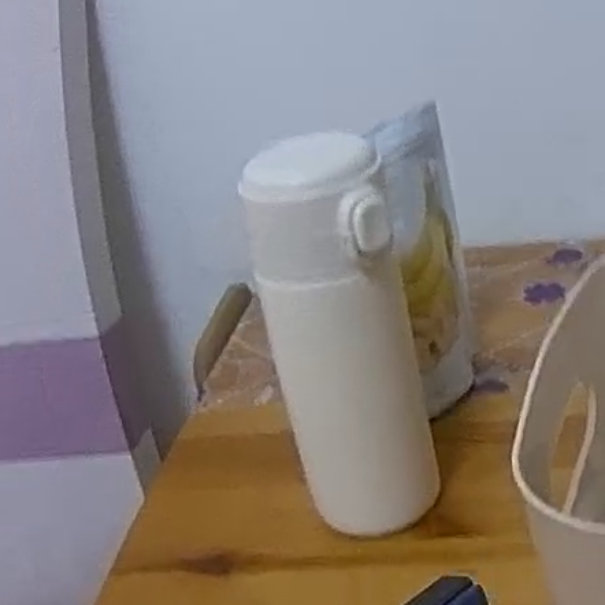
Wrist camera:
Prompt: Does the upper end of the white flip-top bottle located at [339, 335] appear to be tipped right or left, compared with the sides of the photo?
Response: Left

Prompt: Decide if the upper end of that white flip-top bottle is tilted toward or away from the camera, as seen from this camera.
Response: Toward

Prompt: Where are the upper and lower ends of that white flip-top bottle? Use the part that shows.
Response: [302, 135] and [387, 533]

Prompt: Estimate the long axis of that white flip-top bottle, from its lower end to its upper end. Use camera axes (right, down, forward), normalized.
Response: x=-0.20, y=-0.87, z=-0.46

